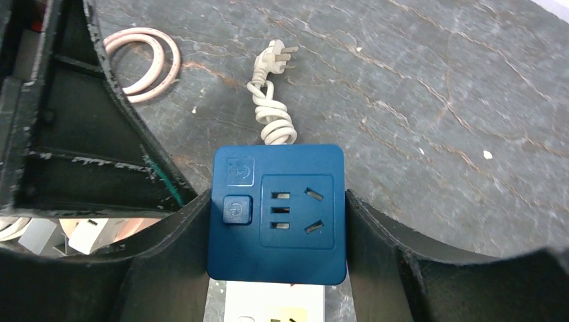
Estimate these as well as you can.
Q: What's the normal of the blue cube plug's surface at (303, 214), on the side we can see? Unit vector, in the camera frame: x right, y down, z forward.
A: [-0.12, -0.23, -0.97]
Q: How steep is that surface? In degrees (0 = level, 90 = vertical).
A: 2 deg
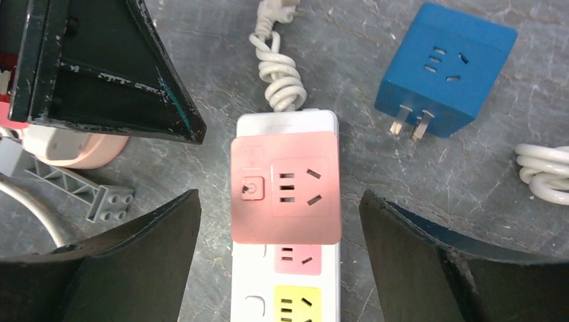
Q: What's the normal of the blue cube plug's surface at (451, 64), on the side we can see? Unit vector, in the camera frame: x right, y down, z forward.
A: [-0.19, -0.13, -0.97]
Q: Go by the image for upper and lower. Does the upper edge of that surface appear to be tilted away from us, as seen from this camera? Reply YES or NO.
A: YES
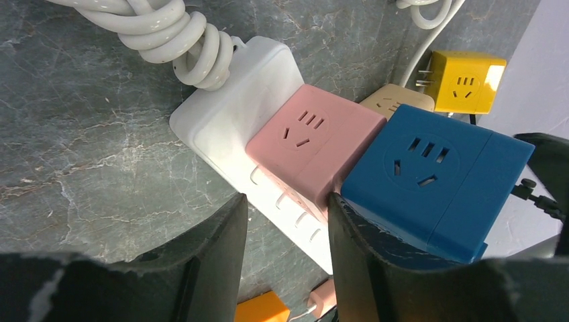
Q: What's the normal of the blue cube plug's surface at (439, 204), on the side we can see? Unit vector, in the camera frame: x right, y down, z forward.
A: [-0.30, -0.52, -0.80]
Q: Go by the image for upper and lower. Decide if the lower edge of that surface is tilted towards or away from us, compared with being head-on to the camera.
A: towards us
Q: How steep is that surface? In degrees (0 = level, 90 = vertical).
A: 86 deg
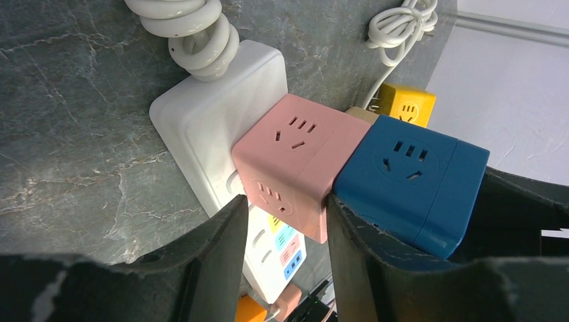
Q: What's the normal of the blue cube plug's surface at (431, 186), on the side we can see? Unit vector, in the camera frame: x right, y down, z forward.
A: [-0.10, -0.61, -0.79]
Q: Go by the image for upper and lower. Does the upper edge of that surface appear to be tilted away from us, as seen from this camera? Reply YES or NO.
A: YES
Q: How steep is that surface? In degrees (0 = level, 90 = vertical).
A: 89 deg
